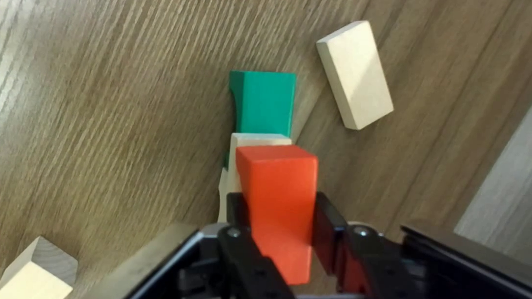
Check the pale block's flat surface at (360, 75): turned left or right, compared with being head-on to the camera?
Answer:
Right.
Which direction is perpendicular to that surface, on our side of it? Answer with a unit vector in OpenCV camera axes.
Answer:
x=0.33, y=0.24, z=-0.91
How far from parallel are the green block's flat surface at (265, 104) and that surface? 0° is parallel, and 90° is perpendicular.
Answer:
4°.
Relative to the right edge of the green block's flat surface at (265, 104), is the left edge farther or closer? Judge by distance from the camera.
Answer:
Closer.
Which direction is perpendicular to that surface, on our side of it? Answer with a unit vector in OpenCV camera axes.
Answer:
x=0.29, y=0.19, z=-0.94
